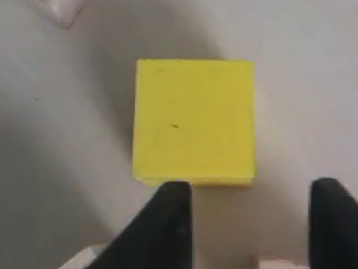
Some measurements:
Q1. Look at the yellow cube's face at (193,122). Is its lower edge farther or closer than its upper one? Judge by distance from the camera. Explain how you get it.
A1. Normal (right, down, forward): x=-0.11, y=-0.19, z=-0.97
Result: Closer

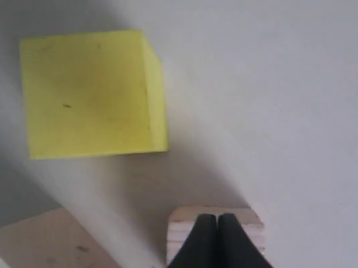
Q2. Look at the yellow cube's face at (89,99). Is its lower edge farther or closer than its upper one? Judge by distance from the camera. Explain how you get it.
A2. Normal (right, down, forward): x=-0.12, y=-0.08, z=-0.99
Result: Closer

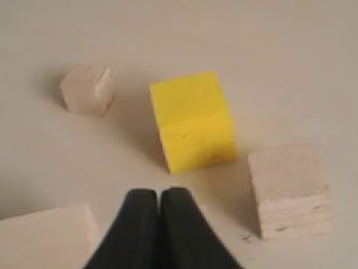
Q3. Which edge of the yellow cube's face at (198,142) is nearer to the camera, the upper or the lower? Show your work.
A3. Normal (right, down, forward): x=0.18, y=0.71, z=-0.68
Result: Upper

